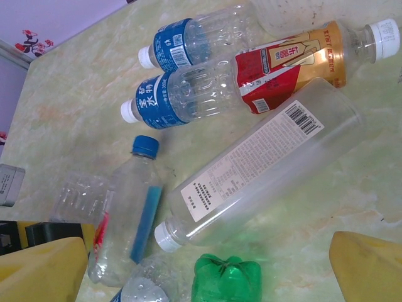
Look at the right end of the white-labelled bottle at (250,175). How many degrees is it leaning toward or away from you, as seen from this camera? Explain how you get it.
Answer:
Ends: right (348,99); left (159,245)
Axis, left to right (right, down, forward): x=0.75, y=-0.63, z=-0.20
Result: 8° toward
